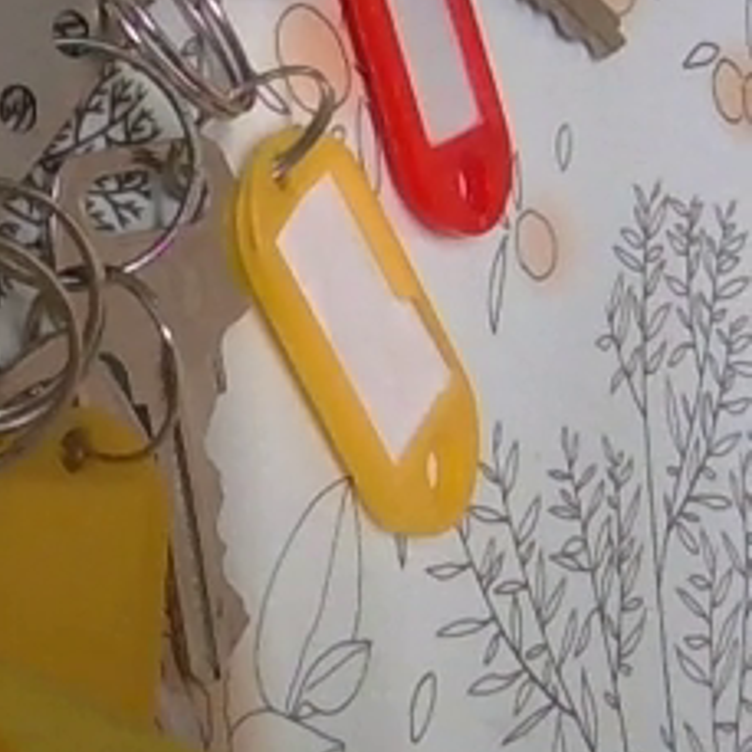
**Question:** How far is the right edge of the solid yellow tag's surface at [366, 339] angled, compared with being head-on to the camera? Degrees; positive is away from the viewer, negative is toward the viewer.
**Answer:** 53

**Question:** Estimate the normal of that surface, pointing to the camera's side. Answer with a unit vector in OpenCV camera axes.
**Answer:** (0.81, 0.01, -0.59)

